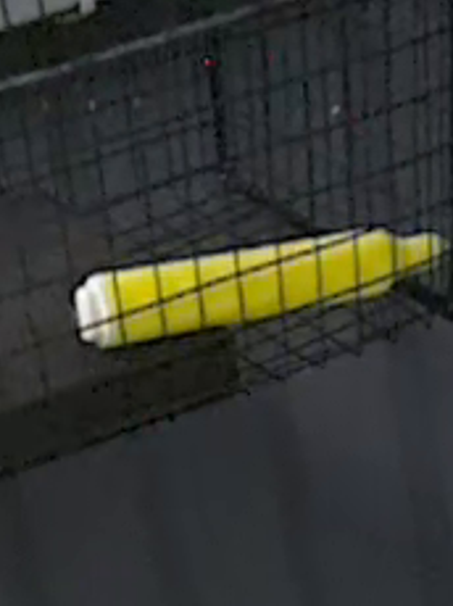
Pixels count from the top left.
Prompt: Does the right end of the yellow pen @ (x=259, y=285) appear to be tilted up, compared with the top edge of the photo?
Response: yes

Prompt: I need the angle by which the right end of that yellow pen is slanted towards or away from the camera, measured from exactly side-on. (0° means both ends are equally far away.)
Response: away by 28 degrees

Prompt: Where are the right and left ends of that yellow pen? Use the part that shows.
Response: (x=444, y=251) and (x=77, y=318)

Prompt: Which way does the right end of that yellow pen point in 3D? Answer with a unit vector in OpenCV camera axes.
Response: (0.88, -0.14, 0.45)

